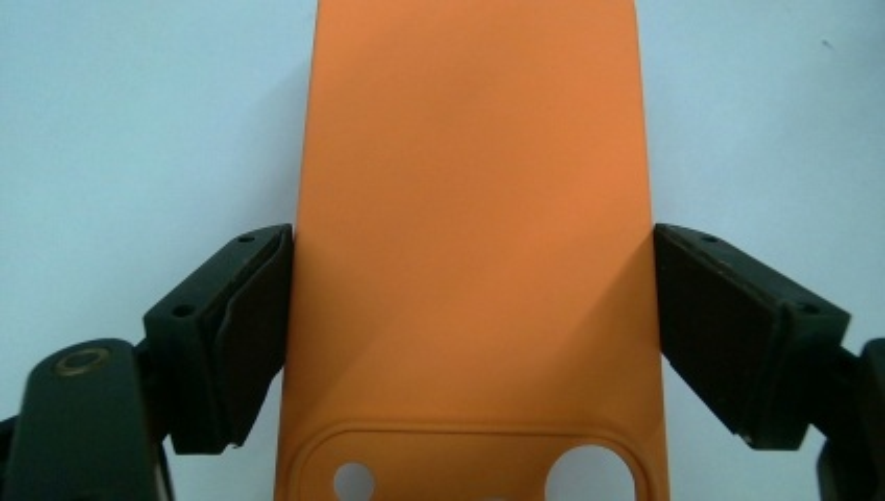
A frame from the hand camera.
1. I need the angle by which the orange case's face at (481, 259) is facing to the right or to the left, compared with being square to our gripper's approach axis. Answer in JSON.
{"direction": "right", "degrees": 1}
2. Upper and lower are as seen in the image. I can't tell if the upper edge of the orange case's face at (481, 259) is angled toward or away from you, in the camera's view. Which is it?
Away
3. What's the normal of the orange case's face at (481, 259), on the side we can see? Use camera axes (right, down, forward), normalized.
[0.01, -0.19, -0.98]
